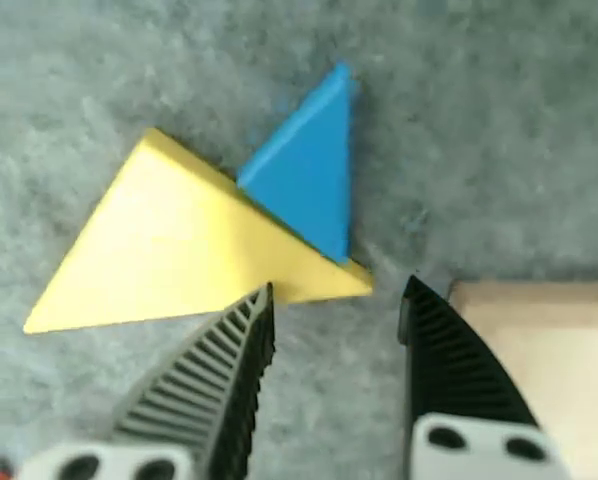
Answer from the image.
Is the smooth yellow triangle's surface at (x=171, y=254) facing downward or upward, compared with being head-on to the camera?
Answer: Down
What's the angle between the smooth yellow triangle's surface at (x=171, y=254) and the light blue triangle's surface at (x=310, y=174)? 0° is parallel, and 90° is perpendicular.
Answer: 2 degrees
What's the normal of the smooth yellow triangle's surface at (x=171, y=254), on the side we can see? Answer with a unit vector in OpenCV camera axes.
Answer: x=0.02, y=0.54, z=-0.84
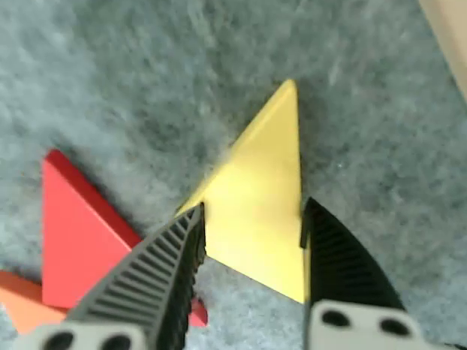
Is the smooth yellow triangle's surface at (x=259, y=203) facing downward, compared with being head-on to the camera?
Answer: Yes
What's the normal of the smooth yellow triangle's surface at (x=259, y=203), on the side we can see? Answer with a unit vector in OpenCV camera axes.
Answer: x=-0.01, y=0.46, z=-0.89
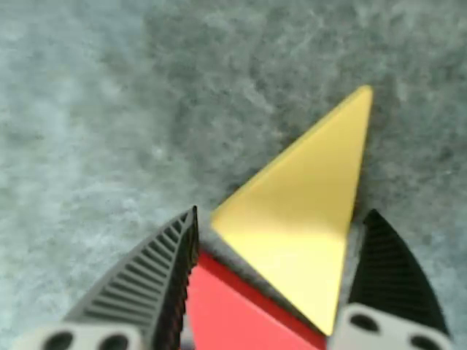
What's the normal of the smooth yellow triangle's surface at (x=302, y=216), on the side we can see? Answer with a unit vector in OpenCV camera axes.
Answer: x=-0.12, y=0.32, z=-0.94
